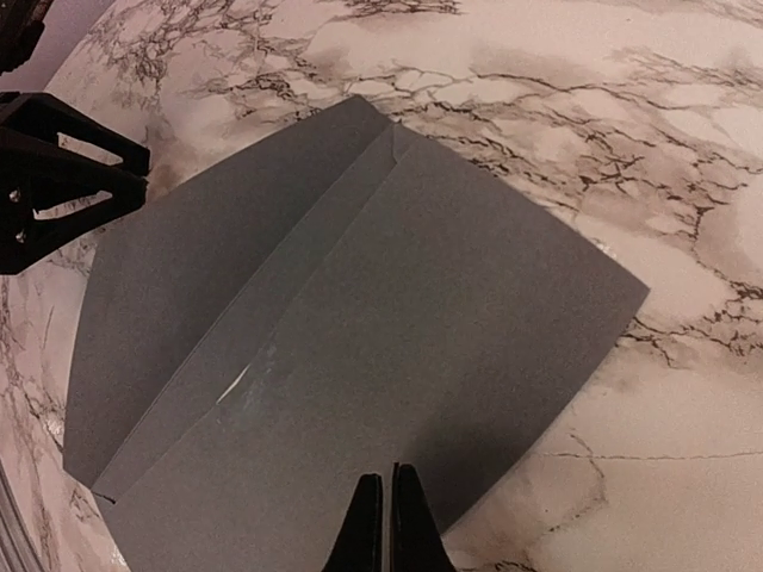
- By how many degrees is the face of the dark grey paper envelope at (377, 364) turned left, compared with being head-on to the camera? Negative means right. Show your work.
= Normal (right, down, forward): x=-0.30, y=-0.29, z=-0.91
Result: 18
